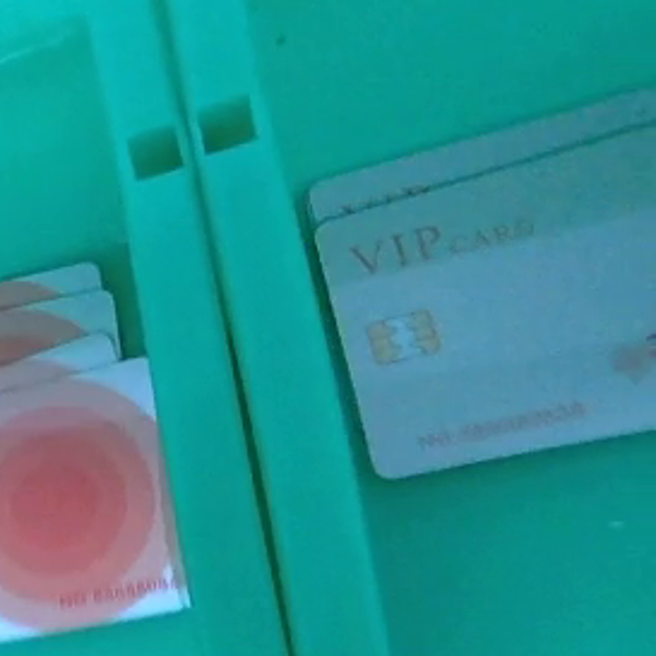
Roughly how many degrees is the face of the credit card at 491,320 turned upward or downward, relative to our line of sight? Upward by 19°.
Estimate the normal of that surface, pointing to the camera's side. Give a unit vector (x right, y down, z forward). [0.05, -0.31, -0.95]
